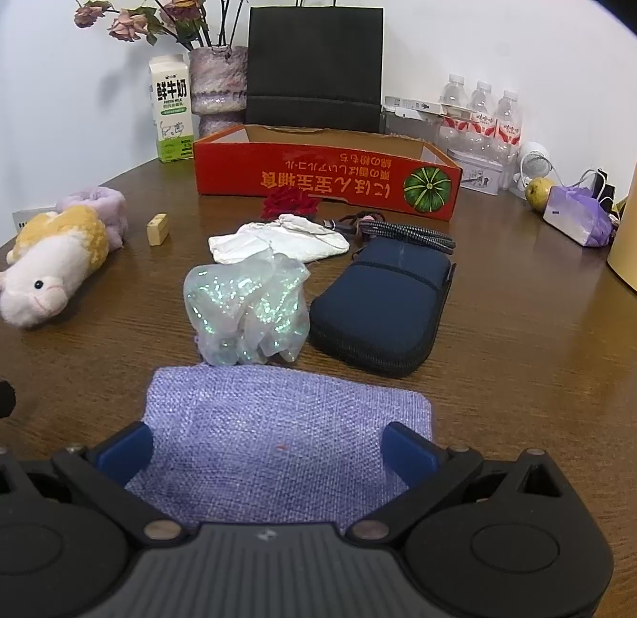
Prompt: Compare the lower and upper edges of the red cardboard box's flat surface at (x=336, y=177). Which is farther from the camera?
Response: lower

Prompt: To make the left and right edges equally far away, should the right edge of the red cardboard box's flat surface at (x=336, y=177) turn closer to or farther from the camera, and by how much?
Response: turn it farther from the camera by 3 degrees

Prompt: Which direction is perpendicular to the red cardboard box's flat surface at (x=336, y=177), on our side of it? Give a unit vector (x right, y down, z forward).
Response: (-0.11, 0.60, -0.79)

